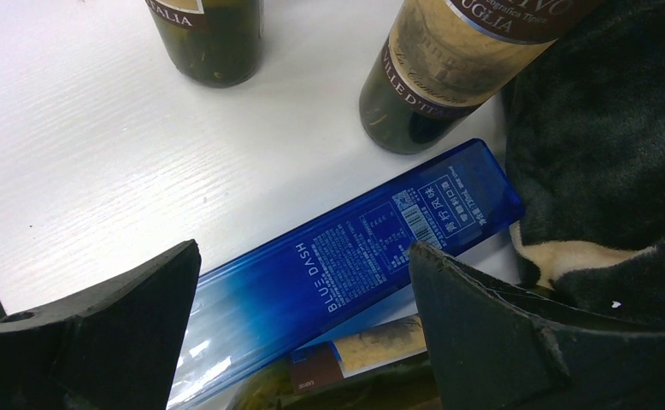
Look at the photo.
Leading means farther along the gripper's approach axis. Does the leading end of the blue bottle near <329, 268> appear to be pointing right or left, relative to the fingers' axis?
Right
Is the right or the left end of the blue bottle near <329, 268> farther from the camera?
The right end
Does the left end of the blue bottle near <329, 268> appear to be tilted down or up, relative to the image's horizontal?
Down
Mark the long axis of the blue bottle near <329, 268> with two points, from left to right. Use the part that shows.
<153, 376> and <498, 162>
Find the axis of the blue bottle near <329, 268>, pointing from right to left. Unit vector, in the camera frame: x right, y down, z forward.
x=-0.84, y=0.50, z=-0.22
